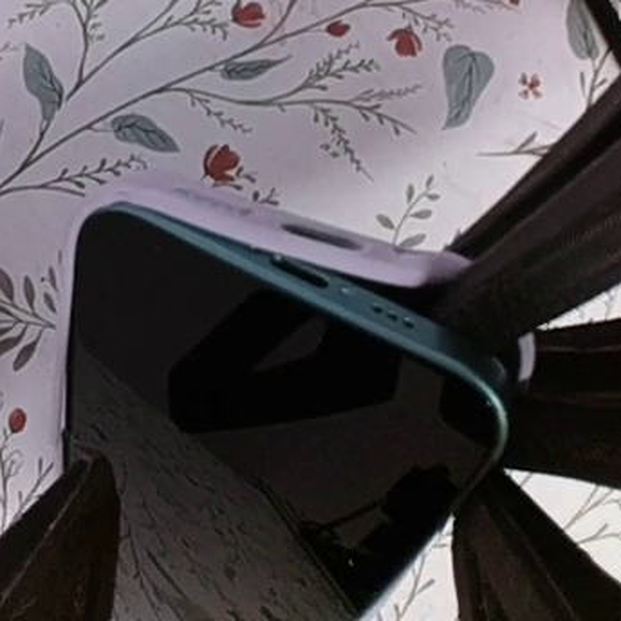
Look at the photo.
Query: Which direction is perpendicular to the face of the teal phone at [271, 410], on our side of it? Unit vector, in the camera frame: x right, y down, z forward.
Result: x=-0.34, y=0.46, z=-0.82
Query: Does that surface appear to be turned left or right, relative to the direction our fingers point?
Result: Left
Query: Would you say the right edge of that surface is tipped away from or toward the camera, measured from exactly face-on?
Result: Toward
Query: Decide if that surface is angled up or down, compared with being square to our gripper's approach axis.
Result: Up
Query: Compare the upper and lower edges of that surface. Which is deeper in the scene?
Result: Lower
